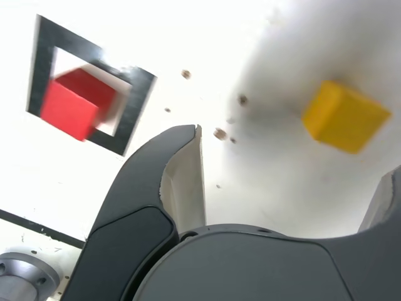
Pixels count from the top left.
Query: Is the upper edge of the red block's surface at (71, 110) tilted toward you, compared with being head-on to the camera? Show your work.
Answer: Normal (right, down, forward): (-0.11, 0.51, -0.86)
Result: yes
